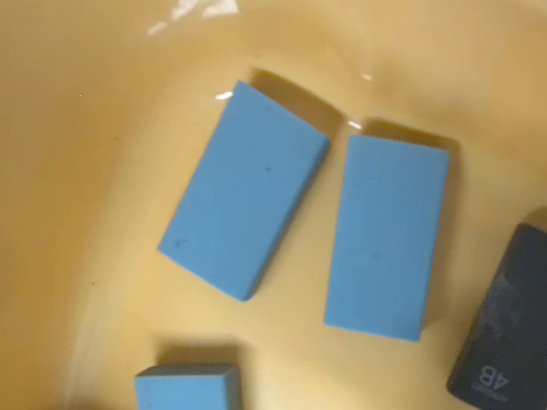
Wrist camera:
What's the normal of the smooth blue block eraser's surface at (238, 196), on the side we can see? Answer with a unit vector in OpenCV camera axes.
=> x=-0.23, y=0.00, z=-0.97
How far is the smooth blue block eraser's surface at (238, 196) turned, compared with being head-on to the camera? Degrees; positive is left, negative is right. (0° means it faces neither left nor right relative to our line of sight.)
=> 17
